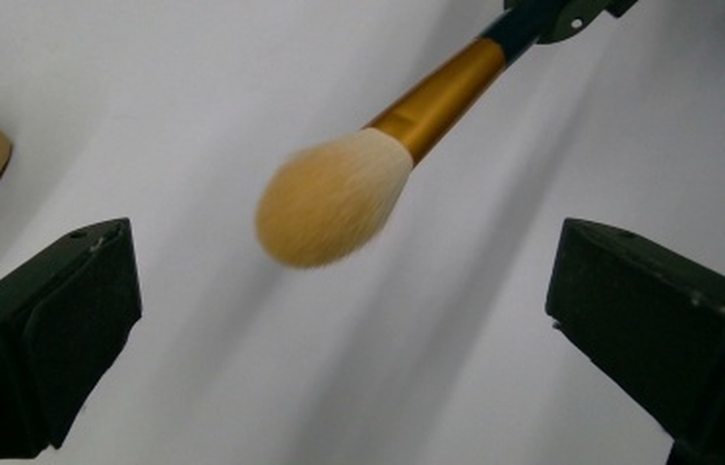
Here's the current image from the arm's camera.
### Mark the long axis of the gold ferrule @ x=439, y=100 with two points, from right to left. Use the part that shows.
x=497, y=45 and x=387, y=149

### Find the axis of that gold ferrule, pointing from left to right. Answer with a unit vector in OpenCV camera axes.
[0.67, -0.67, 0.31]

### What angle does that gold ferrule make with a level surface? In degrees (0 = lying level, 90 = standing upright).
6°

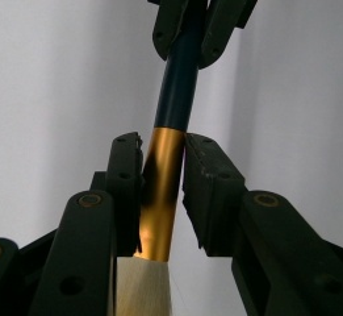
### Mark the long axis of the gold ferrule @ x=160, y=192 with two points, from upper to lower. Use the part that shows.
x=168, y=128 and x=152, y=259

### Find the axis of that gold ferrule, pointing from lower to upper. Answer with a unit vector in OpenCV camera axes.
[0.12, -0.99, 0.05]

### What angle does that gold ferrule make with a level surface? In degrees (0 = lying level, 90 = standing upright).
6°

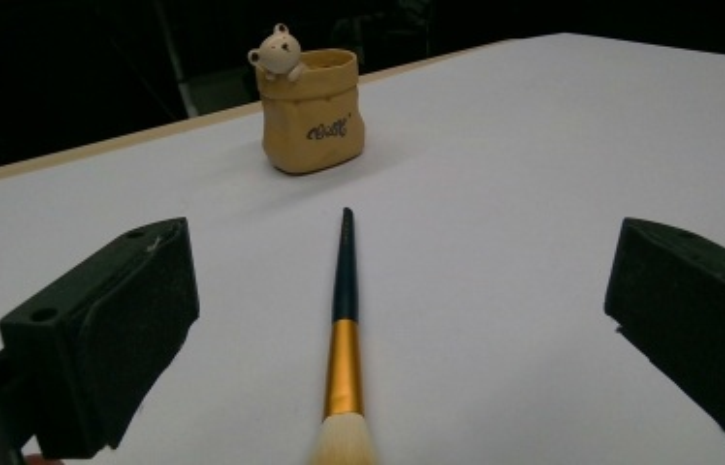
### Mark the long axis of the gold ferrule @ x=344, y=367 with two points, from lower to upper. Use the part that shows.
x=344, y=417 and x=344, y=320

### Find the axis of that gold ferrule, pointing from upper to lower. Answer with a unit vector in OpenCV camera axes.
[0.03, 0.61, -0.79]

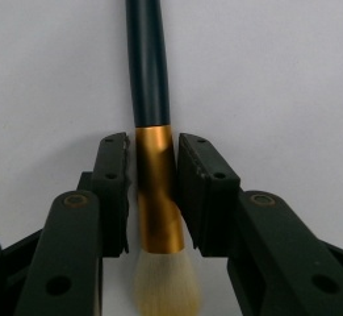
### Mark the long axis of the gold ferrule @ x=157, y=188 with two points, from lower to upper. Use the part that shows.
x=163, y=253 and x=151, y=126

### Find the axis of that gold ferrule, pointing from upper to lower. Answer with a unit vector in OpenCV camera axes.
[0.09, 0.99, 0.13]

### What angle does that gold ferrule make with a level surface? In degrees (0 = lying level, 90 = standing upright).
2°

